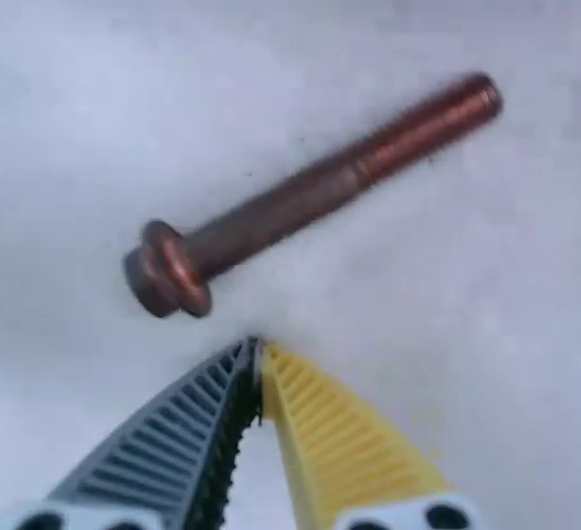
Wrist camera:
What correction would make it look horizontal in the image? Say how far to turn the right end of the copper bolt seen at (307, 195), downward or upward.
turn it down by 30°
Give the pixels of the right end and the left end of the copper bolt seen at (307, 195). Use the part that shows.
(497, 87) and (134, 294)
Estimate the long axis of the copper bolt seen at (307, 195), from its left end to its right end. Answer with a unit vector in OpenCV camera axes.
(0.86, -0.47, -0.18)
